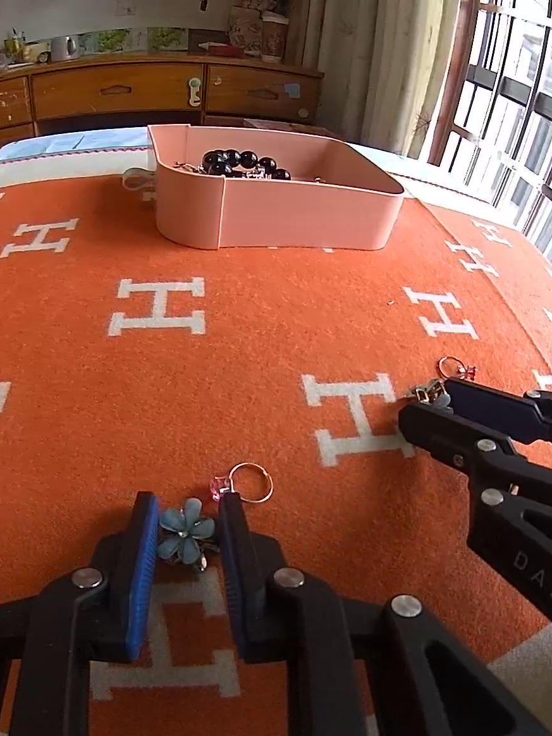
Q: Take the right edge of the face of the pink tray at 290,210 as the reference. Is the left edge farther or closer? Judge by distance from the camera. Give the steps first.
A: Normal (right, down, forward): x=0.28, y=0.76, z=-0.58
Result: closer
